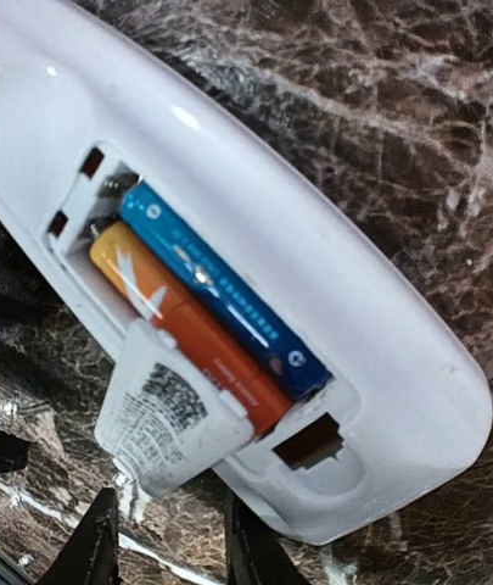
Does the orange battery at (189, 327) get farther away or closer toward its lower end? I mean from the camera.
closer
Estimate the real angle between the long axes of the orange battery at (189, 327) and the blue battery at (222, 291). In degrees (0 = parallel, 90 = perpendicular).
6°
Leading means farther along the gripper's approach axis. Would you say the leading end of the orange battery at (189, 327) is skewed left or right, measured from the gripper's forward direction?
left
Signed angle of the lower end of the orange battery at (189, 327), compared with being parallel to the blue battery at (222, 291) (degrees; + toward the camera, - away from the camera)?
5
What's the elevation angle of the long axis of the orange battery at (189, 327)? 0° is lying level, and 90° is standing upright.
4°
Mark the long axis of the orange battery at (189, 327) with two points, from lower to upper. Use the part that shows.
(280, 418) and (99, 235)
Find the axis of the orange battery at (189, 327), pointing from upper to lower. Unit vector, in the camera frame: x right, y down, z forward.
(0.72, 0.67, -0.17)
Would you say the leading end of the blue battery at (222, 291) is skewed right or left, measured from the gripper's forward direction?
left
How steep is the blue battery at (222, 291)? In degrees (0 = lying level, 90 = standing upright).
0°
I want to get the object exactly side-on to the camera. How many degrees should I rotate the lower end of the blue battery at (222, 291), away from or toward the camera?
turn it 8° away from the camera
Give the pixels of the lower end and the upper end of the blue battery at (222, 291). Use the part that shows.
(317, 391) and (125, 194)
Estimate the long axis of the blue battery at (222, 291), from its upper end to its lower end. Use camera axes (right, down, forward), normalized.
(0.70, 0.71, -0.08)
